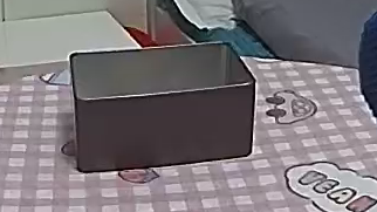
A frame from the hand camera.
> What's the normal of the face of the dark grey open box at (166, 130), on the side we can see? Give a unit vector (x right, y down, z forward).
x=0.19, y=0.44, z=-0.88
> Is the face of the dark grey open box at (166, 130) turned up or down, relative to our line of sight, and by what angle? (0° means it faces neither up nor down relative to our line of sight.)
28 degrees down
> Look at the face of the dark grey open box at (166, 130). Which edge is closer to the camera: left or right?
the left edge
